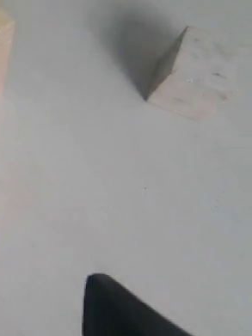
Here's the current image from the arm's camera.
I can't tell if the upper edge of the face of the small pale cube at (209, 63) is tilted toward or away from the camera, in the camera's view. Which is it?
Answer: Away from the camera
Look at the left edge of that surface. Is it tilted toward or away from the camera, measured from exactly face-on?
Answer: Toward the camera
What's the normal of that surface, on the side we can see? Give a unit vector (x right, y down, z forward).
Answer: x=0.33, y=-0.32, z=-0.89
